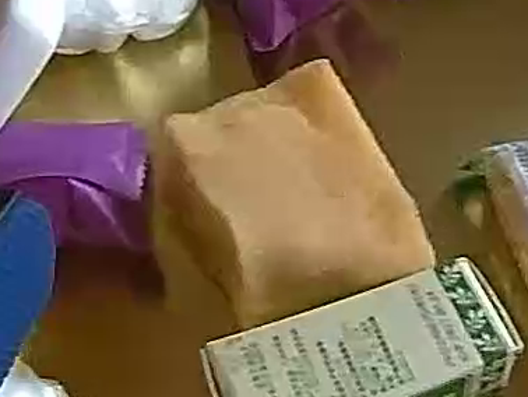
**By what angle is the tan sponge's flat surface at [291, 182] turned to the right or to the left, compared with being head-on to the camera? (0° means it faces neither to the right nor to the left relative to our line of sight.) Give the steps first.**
Normal (right, down, forward): [0.11, -0.54, -0.83]
Result: 10° to the right.

